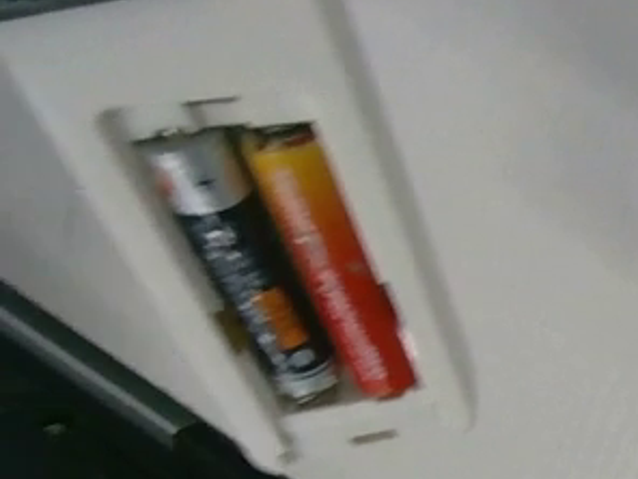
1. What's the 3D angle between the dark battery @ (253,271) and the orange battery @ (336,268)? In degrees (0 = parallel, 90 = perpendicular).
2 degrees
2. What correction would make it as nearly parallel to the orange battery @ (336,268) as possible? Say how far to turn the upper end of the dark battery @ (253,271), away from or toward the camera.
turn it 1 degree away from the camera
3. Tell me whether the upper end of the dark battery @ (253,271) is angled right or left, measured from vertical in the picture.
left
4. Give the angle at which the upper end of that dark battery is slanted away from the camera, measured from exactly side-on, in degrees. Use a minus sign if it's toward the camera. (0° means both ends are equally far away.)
-24
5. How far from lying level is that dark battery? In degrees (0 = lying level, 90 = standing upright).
17 degrees
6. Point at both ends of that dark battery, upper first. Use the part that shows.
(171,132) and (325,395)
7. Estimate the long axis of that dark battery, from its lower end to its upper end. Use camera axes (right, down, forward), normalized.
[-0.34, -0.85, -0.40]
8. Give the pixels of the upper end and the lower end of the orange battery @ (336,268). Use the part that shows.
(270,126) and (395,395)
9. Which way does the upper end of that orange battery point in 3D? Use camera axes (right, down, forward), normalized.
[-0.31, -0.87, -0.38]
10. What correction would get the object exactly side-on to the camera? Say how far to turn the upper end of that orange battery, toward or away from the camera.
turn it 24 degrees away from the camera
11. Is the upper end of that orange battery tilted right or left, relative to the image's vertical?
left
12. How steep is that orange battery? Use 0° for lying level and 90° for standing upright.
15 degrees
